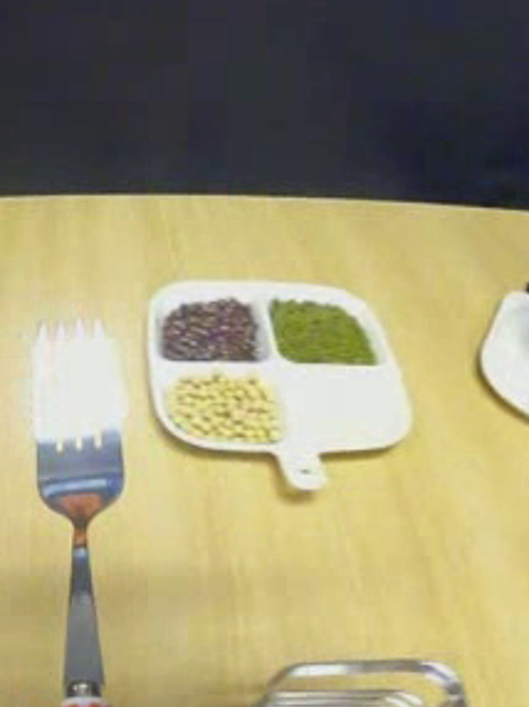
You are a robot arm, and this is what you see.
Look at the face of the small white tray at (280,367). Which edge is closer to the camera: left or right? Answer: Left
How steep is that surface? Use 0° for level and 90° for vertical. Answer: 3°
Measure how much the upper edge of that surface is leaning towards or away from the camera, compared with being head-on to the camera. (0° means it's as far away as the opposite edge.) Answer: 43° away
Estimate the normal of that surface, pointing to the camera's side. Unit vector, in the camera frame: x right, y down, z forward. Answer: [0.16, -0.68, -0.71]
